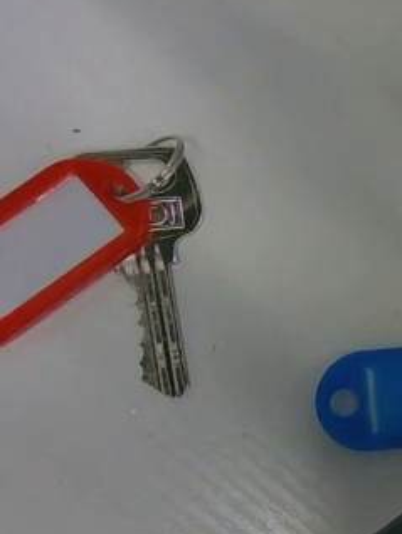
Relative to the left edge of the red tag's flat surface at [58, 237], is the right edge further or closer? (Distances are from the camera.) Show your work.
Normal (right, down, forward): [-0.27, -0.11, -0.96]
Result: closer

